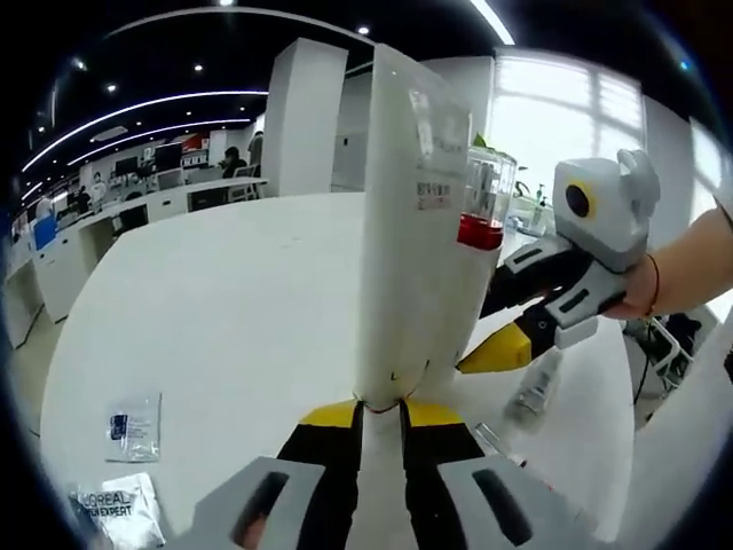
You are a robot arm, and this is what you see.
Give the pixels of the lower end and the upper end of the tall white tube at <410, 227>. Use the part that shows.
<390, 411> and <418, 46>
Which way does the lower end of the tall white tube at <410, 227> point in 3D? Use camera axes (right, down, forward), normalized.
[-0.01, 0.91, 0.42]
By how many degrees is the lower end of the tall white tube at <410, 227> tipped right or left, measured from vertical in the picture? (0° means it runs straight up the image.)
4° left
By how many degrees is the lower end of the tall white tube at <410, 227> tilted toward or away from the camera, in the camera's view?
25° away from the camera
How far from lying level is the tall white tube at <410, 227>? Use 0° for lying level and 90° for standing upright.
85°
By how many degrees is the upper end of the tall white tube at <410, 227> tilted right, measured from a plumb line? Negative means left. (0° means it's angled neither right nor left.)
-5
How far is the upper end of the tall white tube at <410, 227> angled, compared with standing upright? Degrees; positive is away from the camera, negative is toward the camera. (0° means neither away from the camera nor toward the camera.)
0
